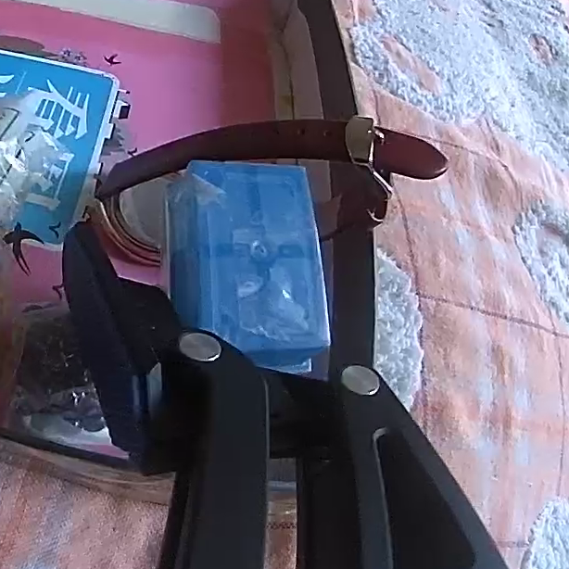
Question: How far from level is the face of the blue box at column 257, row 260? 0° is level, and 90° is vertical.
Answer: 10°.

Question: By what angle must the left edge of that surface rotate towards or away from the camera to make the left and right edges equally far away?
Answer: Turn it away from the camera by 24°.

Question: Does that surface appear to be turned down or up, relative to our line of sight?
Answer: Up.

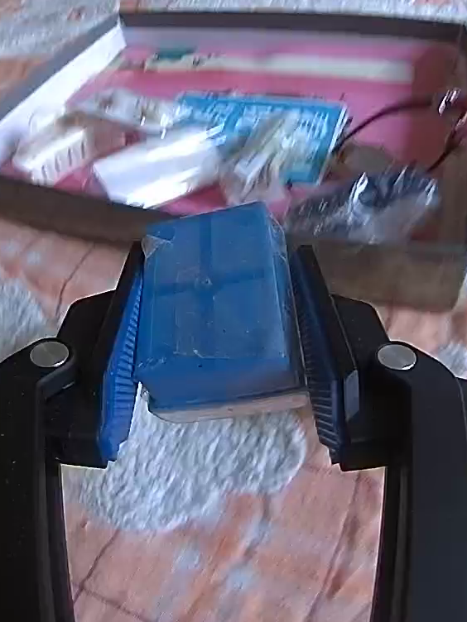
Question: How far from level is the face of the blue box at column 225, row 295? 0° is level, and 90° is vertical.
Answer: 4°.

